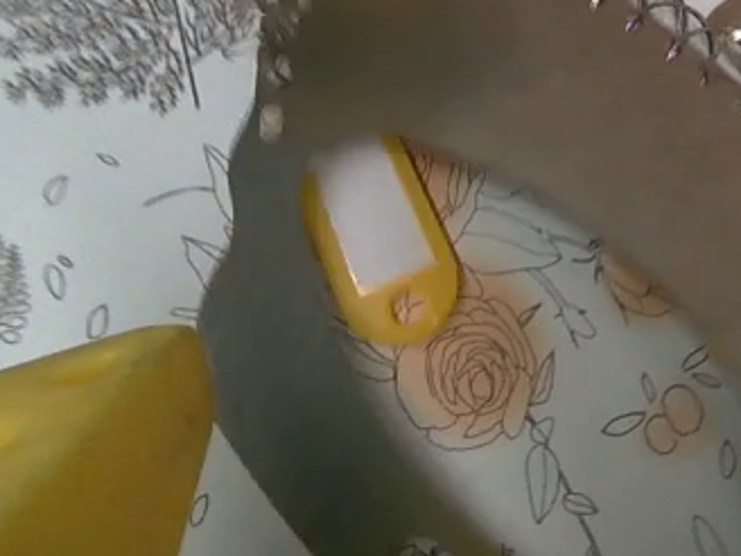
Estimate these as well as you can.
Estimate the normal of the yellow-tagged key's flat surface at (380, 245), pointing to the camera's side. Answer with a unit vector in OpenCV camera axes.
x=0.02, y=-0.18, z=-0.98
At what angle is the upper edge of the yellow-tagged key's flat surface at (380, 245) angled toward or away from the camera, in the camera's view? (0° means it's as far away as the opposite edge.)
Away from the camera by 12°
